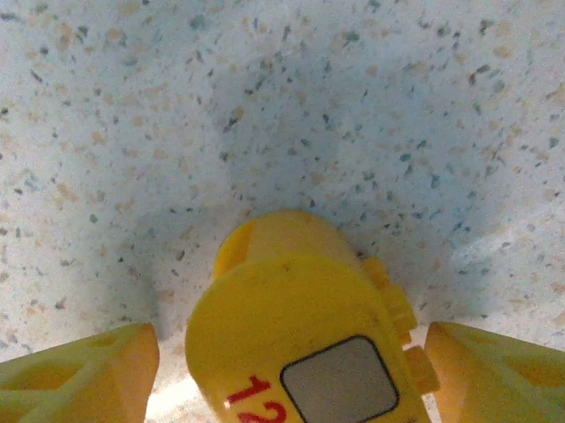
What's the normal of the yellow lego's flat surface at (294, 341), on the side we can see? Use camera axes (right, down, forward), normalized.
[0.01, 0.22, -0.98]
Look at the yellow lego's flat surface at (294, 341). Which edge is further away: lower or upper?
the lower edge
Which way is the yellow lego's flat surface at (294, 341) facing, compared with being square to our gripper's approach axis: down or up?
up
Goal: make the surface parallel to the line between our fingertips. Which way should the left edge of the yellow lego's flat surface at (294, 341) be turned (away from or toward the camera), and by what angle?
turn it away from the camera by 1 degree
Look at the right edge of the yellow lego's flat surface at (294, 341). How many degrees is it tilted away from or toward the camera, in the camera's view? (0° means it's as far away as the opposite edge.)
away from the camera by 3 degrees
